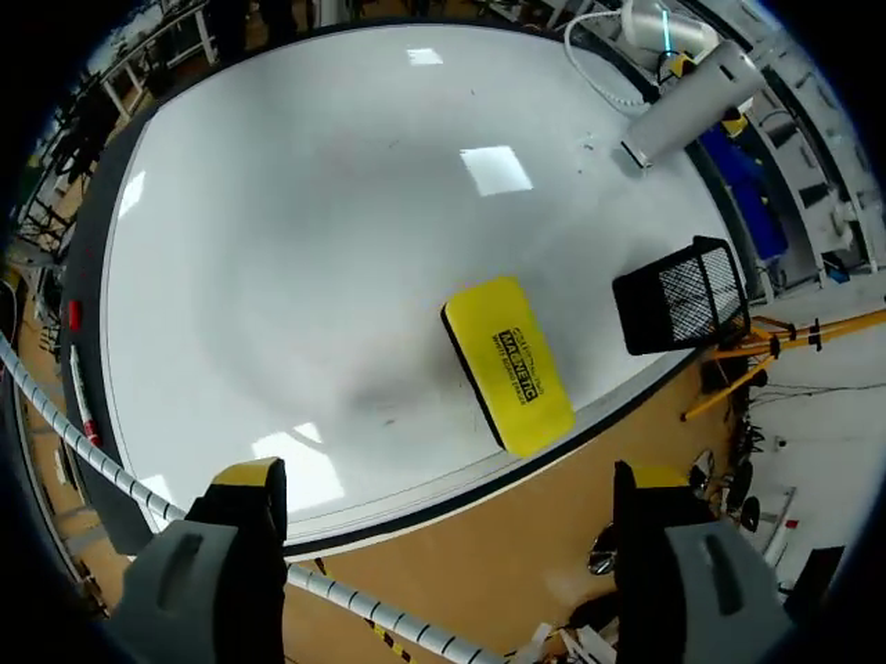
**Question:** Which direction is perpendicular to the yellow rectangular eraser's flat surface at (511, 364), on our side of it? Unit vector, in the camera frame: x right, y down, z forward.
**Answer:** [0.12, -0.13, -0.98]

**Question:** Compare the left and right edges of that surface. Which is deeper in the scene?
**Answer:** Right

